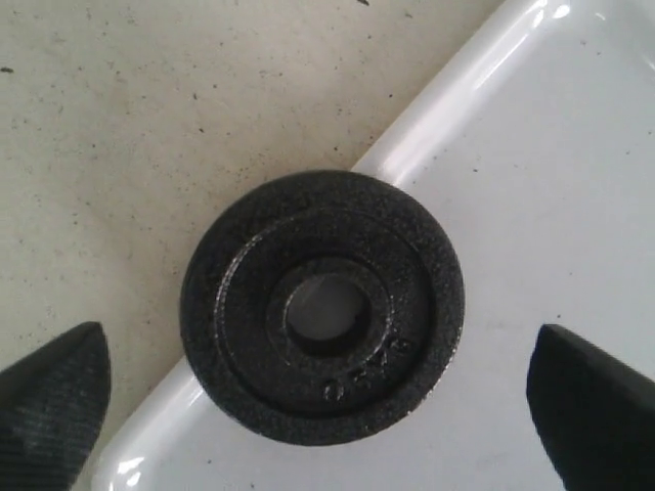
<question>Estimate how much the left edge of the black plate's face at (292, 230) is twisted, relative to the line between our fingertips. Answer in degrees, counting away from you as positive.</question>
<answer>-6</answer>
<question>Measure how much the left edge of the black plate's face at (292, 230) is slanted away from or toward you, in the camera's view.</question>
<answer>3° toward</answer>
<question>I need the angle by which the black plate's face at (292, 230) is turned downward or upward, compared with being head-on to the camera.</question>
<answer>13° down</answer>
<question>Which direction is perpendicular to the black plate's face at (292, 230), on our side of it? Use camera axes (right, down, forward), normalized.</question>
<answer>(0.12, 0.25, -0.96)</answer>
